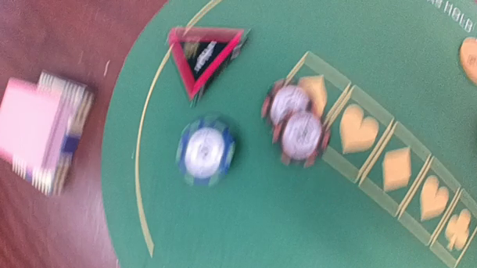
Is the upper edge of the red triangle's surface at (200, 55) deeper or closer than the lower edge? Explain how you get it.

Normal (right, down, forward): x=-0.10, y=-0.18, z=-0.98
Result: Deeper.

